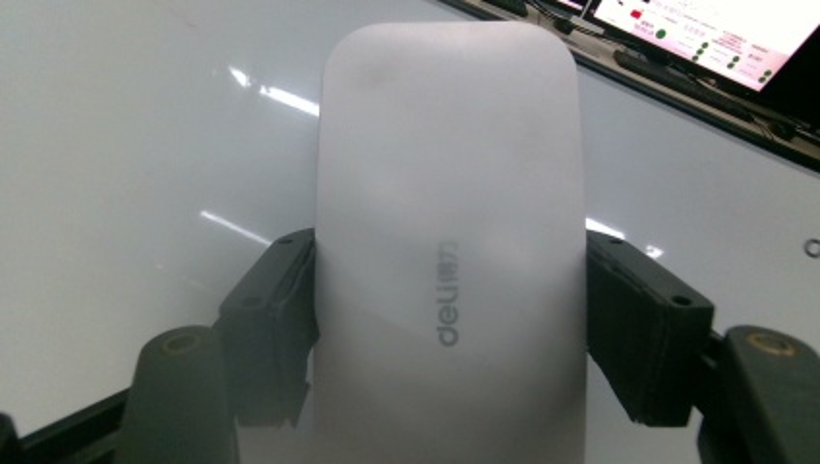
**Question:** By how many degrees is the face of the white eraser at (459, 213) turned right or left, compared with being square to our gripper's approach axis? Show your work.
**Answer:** Normal (right, down, forward): (-0.04, -0.14, -0.99)
Fingers: (-0.01, -0.31, 0.95)
Result: 3 degrees left

